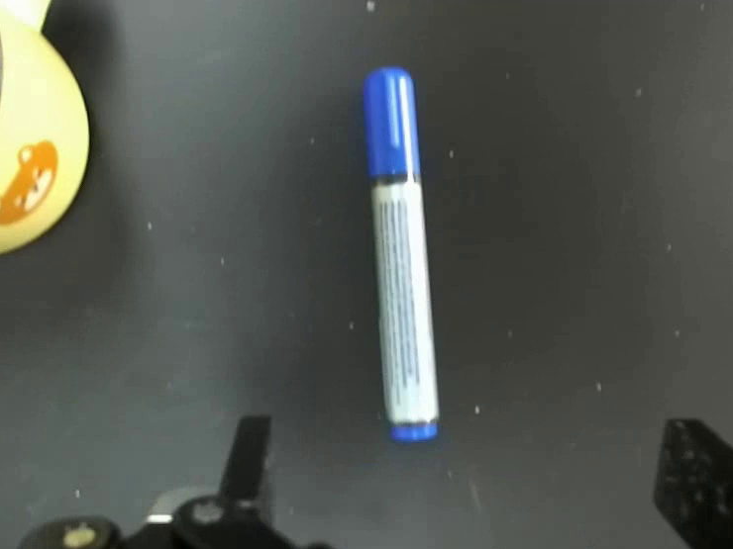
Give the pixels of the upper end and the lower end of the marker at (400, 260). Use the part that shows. (383, 68) and (416, 441)
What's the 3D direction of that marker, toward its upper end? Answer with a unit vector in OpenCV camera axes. (-0.09, -1.00, 0.02)
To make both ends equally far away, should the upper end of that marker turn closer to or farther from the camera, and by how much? turn it closer to the camera by 2°
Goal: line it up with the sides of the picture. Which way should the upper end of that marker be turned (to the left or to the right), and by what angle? turn it right by 5°
